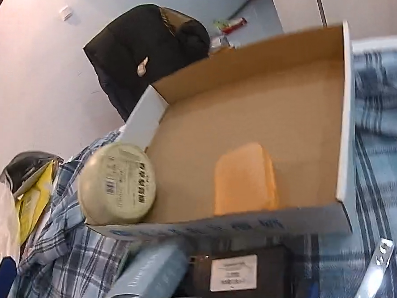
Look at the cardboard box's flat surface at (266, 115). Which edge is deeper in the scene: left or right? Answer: Left.
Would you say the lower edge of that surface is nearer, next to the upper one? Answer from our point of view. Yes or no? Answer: Yes.
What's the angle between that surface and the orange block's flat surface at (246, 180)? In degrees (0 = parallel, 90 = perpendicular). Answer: 0 deg.
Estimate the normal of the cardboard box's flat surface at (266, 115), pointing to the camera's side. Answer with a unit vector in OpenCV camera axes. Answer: [-0.57, -0.60, -0.56]
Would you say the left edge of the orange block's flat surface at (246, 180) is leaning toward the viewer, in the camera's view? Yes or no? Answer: No.
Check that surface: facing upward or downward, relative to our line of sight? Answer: Up.
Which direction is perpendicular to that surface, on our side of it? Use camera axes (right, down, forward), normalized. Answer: [-0.57, -0.61, -0.56]
